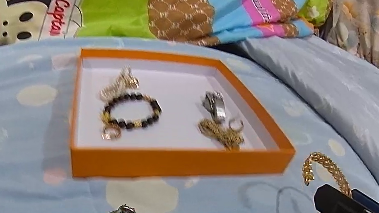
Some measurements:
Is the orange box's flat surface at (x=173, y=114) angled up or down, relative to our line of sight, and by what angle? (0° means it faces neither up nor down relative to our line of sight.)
56° up

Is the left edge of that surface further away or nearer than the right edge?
Nearer

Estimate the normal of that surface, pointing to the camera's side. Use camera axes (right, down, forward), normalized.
(0.26, -0.82, -0.51)

